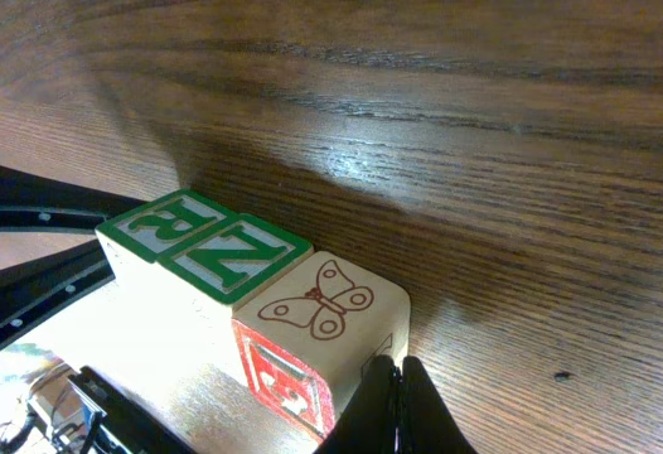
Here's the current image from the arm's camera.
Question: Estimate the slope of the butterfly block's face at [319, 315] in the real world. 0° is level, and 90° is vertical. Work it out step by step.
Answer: Normal (right, down, forward): [-0.04, -0.81, -0.58]
Up: [-0.64, 0.46, -0.61]
Result: 89 deg

